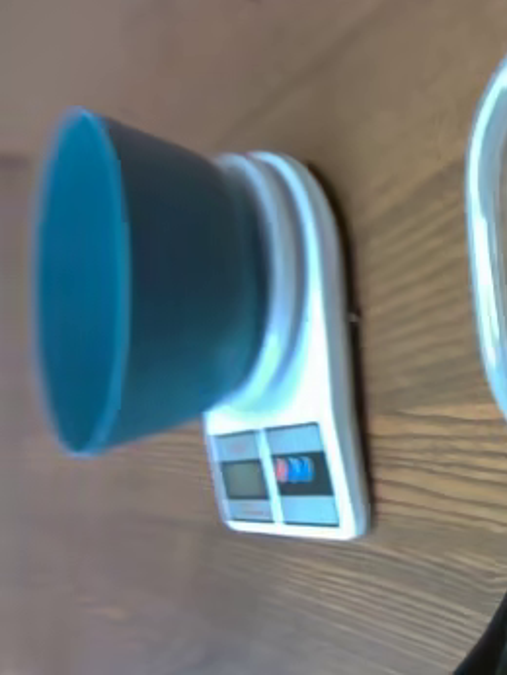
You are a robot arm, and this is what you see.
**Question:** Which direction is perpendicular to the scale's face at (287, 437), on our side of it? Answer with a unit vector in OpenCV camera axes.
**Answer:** x=-0.90, y=0.13, z=-0.41

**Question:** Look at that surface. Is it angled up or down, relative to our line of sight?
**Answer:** down

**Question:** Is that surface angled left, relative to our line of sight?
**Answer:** yep

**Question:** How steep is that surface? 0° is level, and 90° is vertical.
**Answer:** 8 deg

